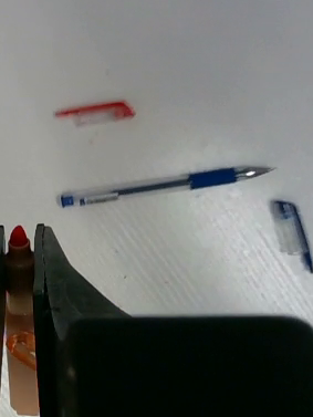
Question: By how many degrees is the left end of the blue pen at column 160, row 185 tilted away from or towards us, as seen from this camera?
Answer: 10° towards us

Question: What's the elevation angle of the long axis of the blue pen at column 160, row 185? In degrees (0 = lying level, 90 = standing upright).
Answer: 3°

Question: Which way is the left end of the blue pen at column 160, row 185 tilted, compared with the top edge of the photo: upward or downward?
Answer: downward

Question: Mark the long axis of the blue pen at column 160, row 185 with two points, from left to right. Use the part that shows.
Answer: column 59, row 200 and column 272, row 169

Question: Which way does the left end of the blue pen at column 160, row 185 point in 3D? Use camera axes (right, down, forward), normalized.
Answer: [-0.98, 0.15, -0.15]

